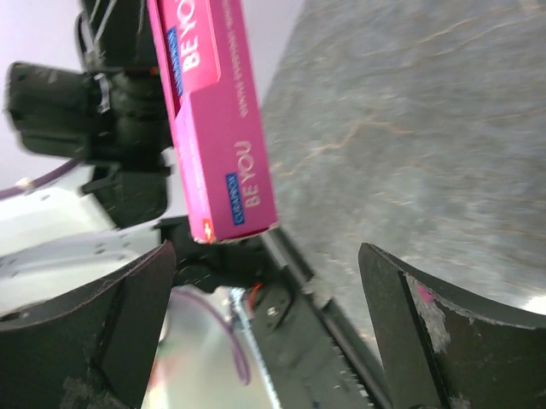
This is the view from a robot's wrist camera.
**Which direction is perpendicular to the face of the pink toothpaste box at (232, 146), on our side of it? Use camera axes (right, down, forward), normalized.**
(0.31, 0.04, -0.95)

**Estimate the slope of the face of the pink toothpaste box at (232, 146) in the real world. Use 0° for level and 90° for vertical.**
78°

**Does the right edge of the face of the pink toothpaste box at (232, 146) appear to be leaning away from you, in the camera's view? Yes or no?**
Yes

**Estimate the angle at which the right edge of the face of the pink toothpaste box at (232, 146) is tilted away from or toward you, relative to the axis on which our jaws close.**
Away by 17°

